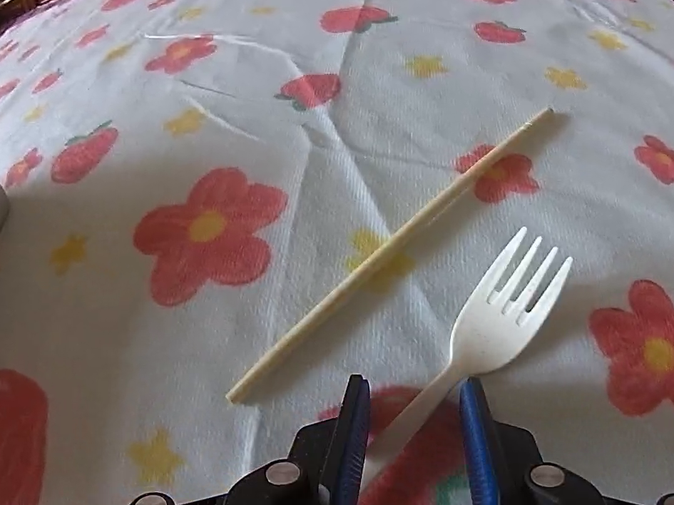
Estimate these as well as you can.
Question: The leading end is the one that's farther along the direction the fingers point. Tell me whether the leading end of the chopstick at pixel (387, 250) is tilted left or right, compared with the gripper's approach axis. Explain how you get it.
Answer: Ends: right (550, 107); left (229, 399)
Axis, left to right (right, down, forward): [0.71, -0.62, 0.33]
Fingers: [0.17, -0.19, 0.97]
Result: right

